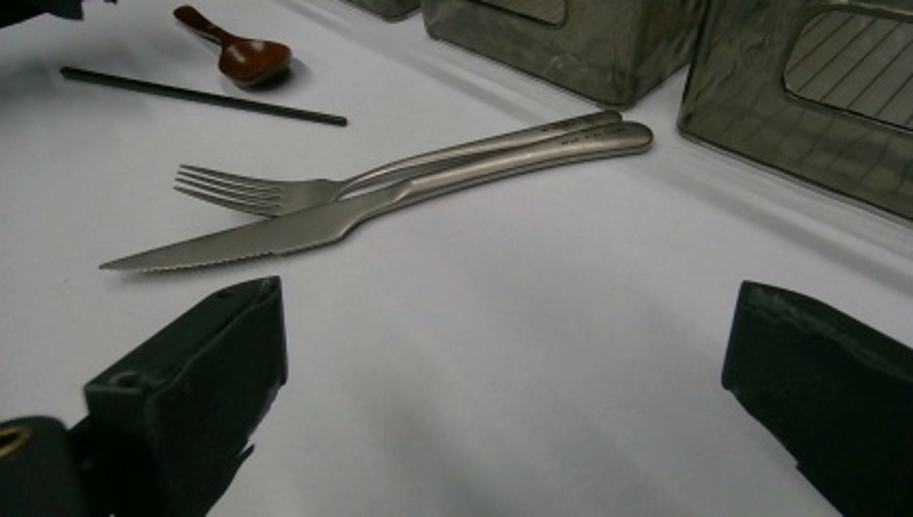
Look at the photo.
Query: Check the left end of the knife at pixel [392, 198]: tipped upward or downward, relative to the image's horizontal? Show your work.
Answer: Ends: left [108, 283]; right [649, 123]
Result: Downward
